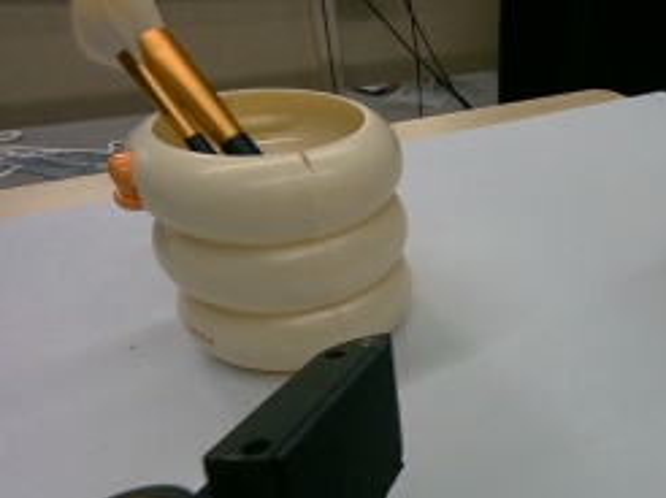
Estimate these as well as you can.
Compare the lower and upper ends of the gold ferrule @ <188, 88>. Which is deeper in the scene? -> Upper
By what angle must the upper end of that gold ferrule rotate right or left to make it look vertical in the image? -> Turn it 40° right
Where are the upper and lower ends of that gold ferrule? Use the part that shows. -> <142, 33> and <229, 138>
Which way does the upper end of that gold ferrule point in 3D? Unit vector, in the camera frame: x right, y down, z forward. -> [-0.60, -0.79, 0.14]
